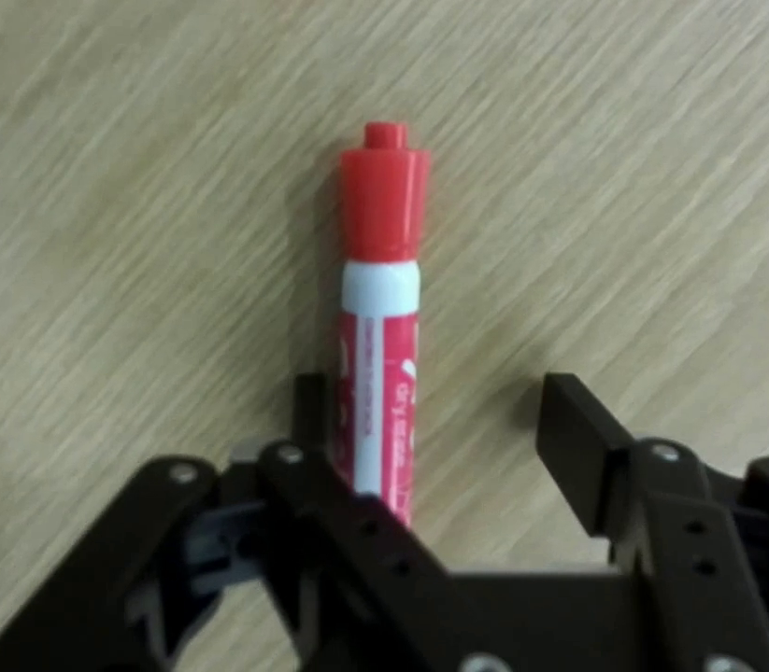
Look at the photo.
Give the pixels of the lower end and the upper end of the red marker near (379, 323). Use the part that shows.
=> (373, 522) and (385, 122)
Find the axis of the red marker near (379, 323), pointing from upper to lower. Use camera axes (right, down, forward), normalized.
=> (-0.03, 0.97, 0.26)
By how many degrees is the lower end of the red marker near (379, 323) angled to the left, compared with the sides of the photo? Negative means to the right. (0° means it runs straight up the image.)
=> 2
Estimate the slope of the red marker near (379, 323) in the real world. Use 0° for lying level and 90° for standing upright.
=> 2 degrees
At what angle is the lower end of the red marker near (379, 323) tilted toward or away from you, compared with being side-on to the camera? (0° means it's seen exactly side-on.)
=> away by 15 degrees
